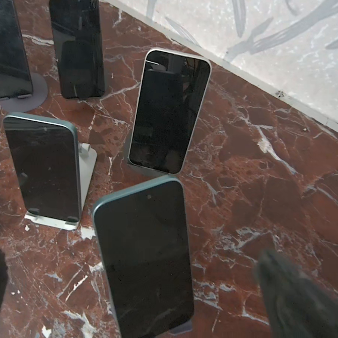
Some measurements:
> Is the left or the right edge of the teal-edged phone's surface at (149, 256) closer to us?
left
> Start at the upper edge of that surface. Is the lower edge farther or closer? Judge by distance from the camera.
farther
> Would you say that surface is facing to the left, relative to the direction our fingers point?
no
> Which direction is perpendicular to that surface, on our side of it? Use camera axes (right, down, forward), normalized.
(0.43, 0.45, -0.79)
